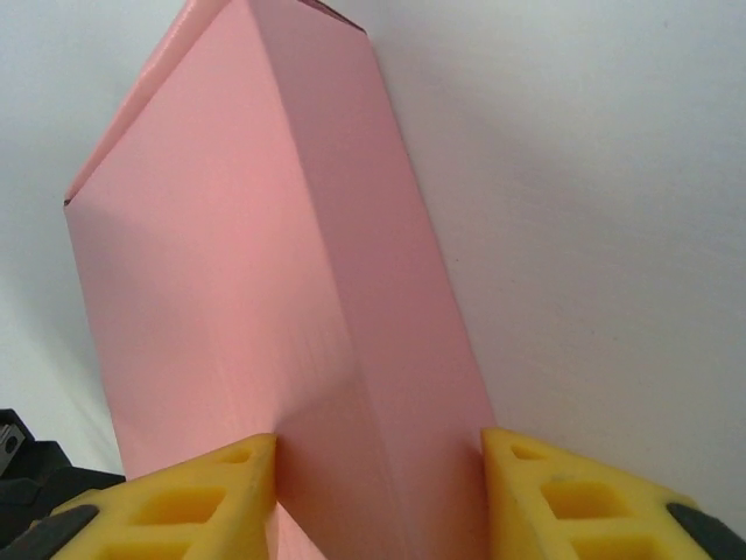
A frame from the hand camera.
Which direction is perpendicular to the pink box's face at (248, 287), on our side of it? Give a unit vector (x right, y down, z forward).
x=-0.63, y=0.11, z=-0.77
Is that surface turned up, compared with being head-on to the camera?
No
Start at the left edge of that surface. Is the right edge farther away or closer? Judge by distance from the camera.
Closer
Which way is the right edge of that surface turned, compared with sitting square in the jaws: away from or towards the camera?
Towards the camera
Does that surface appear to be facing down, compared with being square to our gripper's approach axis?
No
